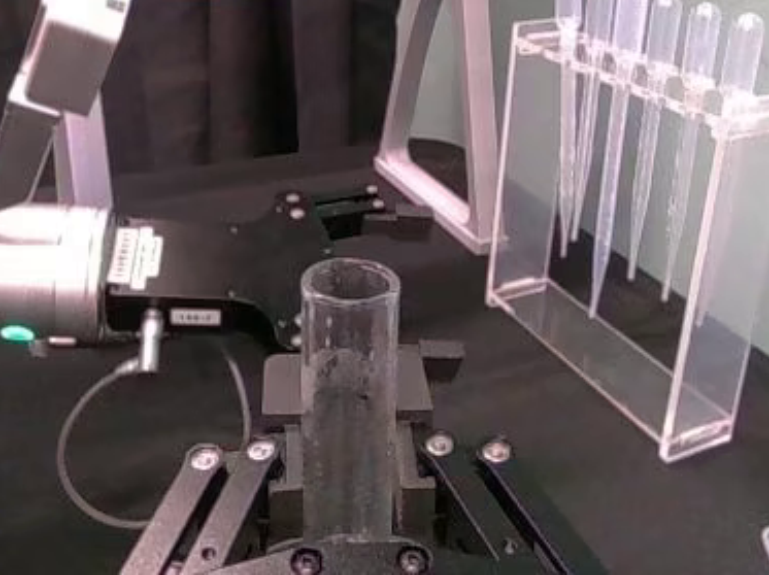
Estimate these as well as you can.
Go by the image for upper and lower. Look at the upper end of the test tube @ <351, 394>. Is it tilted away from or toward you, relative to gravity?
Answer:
Away.
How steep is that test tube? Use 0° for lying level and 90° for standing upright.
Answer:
75 deg.
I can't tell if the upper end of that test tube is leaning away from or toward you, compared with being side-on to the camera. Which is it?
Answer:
Toward.
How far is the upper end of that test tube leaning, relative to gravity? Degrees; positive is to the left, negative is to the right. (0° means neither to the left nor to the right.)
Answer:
-2
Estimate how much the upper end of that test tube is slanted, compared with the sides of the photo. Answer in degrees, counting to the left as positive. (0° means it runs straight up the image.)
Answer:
-4
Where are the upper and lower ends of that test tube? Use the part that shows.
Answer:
<360, 260> and <342, 542>
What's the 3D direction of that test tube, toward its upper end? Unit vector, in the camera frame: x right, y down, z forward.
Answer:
x=0.08, y=-0.95, z=-0.29
